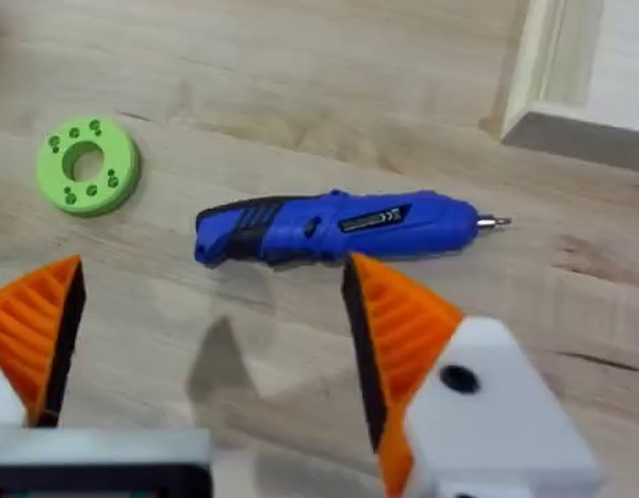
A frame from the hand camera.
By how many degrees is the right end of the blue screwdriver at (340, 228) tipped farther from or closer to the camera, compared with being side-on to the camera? Farther by 4 degrees
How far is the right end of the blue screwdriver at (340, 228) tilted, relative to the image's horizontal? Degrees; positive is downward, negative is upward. -2
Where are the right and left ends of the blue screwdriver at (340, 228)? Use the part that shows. (511, 221) and (194, 233)
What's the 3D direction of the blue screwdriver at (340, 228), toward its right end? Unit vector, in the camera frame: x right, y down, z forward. [1.00, -0.03, 0.02]
